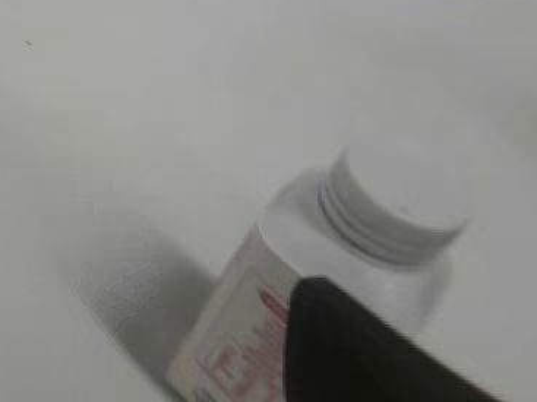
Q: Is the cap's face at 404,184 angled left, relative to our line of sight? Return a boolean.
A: False
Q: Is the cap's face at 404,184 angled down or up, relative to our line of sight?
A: Up.
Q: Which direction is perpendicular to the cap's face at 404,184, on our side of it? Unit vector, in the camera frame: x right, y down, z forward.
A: (0.37, -0.64, -0.68)
